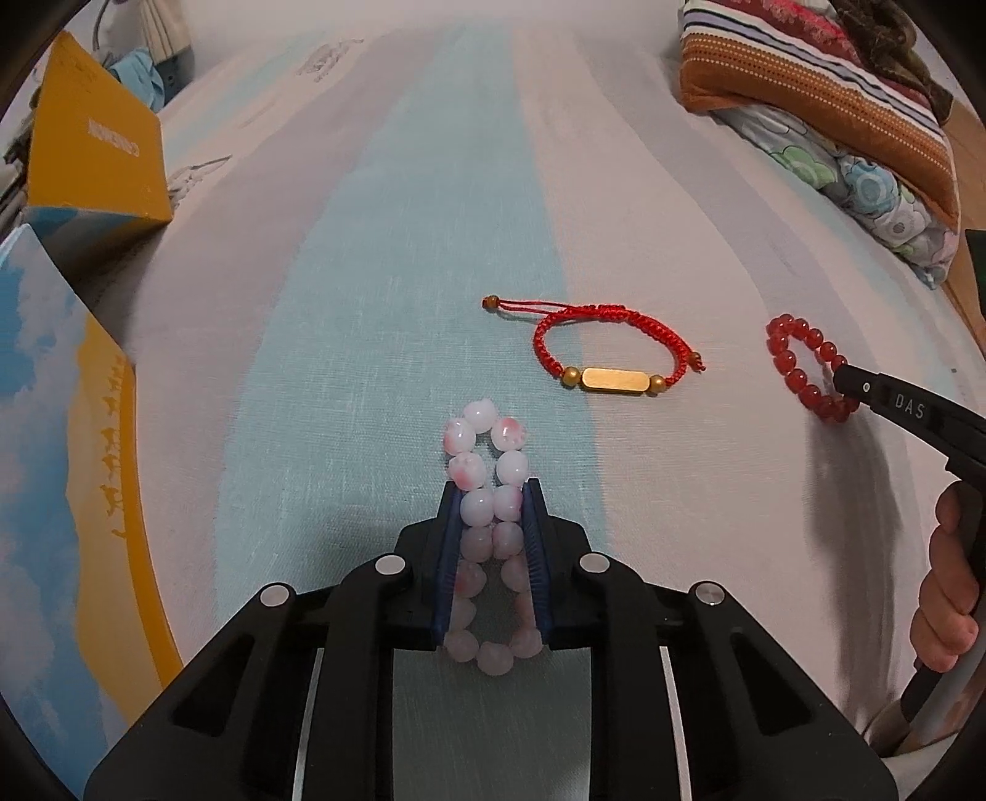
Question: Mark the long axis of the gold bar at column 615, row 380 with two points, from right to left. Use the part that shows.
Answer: column 649, row 383 and column 581, row 377

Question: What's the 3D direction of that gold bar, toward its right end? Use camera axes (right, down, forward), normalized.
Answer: (1.00, 0.07, 0.03)

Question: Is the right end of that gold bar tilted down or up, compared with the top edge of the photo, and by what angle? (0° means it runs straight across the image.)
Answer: 5° down.

